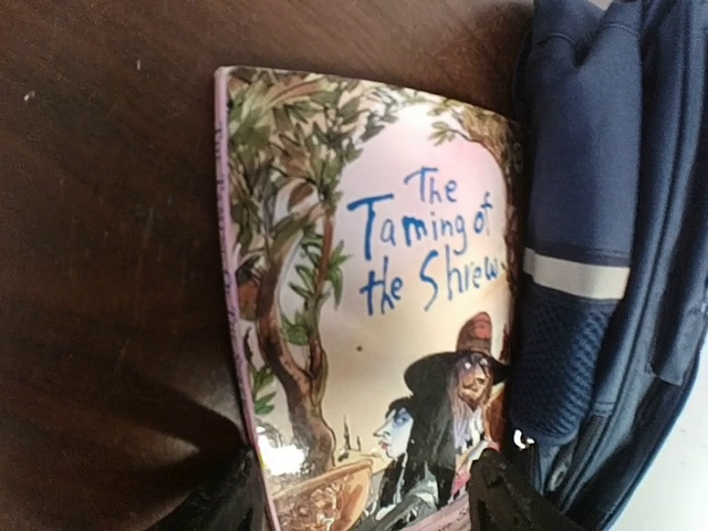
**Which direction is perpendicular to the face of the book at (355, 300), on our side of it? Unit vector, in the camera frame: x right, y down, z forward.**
x=0.50, y=0.09, z=-0.86

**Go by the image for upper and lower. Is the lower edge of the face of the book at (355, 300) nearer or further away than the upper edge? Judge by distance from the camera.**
further away

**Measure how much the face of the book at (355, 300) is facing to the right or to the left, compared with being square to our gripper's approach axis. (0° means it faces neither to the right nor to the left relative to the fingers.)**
to the right by 33 degrees

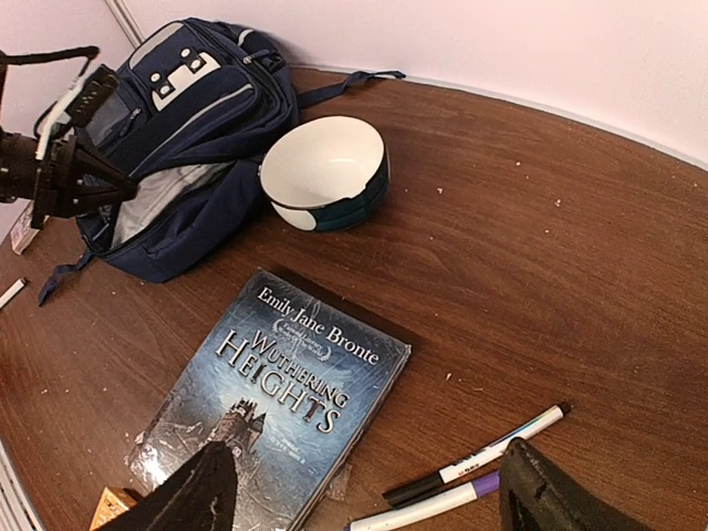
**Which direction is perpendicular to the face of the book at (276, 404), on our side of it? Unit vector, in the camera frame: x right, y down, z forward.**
x=-0.22, y=-0.49, z=-0.84

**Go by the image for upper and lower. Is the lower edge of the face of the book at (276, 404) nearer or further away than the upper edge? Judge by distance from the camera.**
nearer

